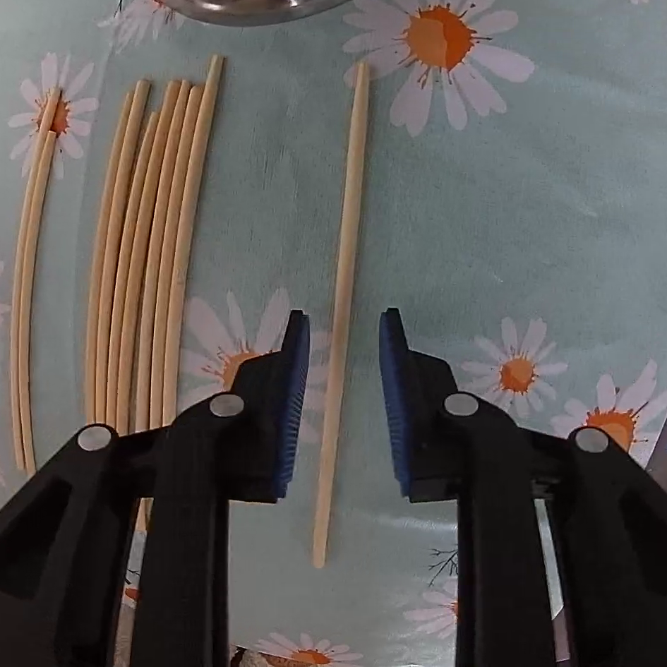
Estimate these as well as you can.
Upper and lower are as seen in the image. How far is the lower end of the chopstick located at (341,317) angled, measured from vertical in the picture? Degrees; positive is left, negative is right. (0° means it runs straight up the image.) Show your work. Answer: Ends: lower (317,567); upper (363,62)
Result: 5
